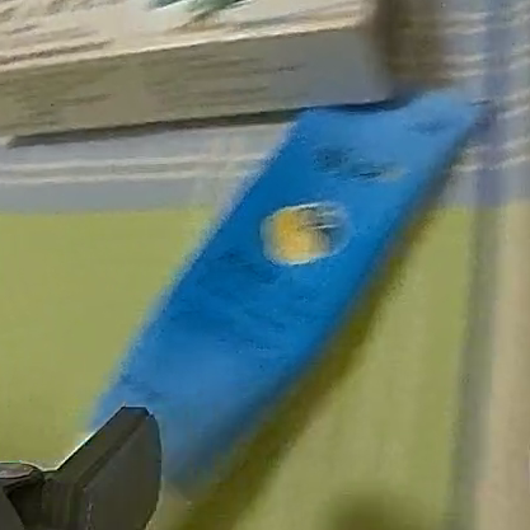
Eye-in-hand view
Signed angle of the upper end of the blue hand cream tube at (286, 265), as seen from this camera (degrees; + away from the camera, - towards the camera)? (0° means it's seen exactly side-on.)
16

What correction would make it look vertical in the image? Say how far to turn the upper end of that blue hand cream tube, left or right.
Turn it 37° left

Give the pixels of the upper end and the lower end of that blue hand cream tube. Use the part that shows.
(433, 71) and (140, 459)

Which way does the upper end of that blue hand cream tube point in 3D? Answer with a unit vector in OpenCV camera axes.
x=0.59, y=-0.77, z=0.24

